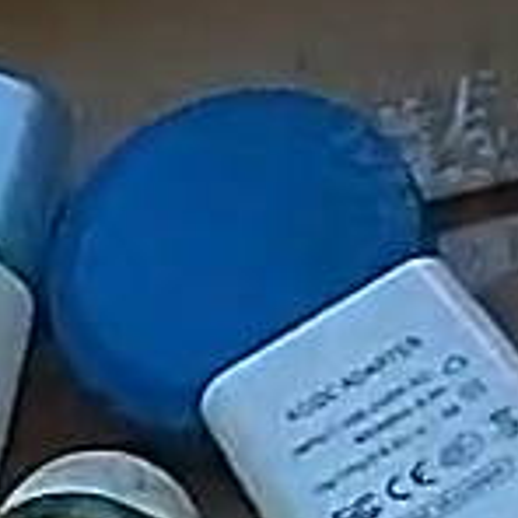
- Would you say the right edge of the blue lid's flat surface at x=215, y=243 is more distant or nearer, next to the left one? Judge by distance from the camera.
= nearer
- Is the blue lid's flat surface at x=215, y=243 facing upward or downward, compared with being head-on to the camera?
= up
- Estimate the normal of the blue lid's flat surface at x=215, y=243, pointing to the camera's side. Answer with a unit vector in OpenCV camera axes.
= x=-0.28, y=-0.49, z=-0.82
